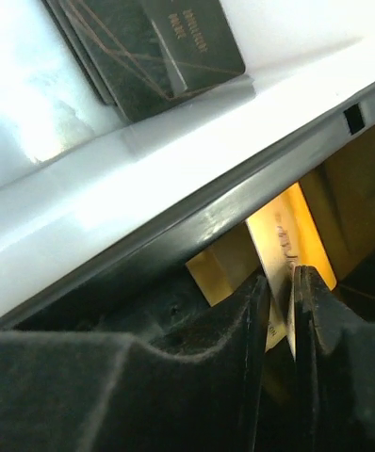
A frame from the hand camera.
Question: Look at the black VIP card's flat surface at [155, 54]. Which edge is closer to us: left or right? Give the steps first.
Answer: Normal (right, down, forward): [0.36, 0.16, -0.92]
Result: the left edge

